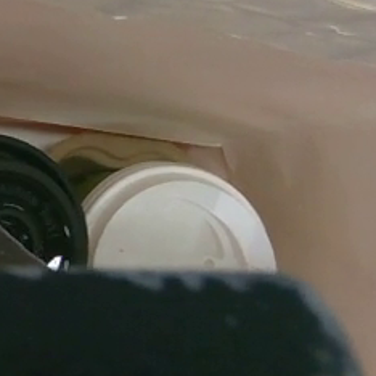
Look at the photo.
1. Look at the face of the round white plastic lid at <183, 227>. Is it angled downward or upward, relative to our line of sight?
Down.
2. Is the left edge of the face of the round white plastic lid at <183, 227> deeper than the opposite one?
No.
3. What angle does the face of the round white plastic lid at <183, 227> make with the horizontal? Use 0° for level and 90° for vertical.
4°.
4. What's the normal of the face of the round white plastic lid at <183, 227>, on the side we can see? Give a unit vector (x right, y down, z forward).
x=0.50, y=0.10, z=-0.86
